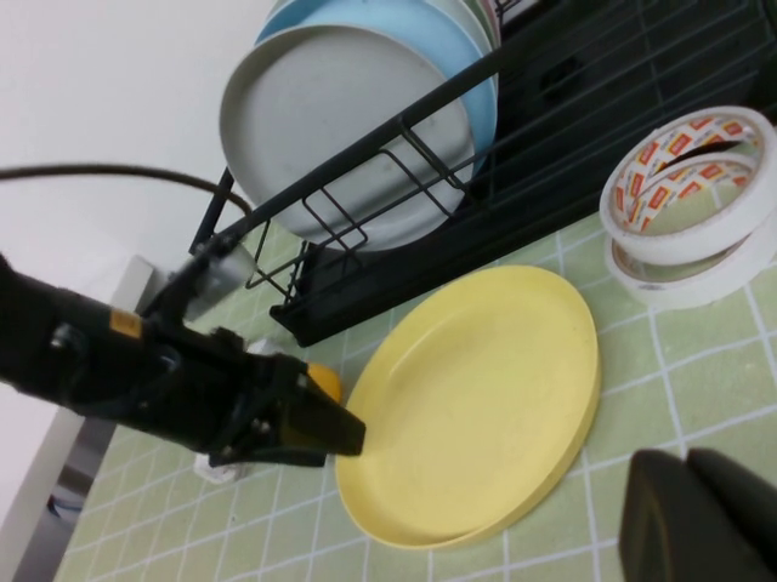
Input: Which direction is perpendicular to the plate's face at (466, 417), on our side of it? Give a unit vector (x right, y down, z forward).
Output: [-0.64, -0.56, -0.53]
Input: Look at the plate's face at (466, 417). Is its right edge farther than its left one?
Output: No
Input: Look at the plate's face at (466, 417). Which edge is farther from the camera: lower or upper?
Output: Upper
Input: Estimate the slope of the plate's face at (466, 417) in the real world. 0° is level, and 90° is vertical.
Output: 0 deg
